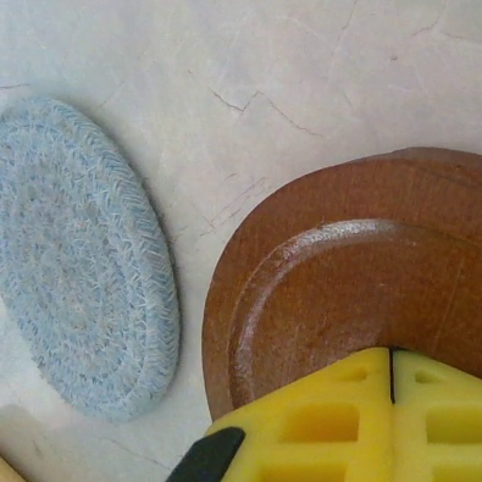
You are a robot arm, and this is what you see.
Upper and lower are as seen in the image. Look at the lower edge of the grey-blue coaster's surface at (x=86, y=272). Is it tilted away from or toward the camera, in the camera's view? away
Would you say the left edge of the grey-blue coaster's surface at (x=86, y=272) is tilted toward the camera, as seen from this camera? nope
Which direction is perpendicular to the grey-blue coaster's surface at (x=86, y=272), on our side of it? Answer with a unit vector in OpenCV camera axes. (-0.72, 0.27, -0.64)
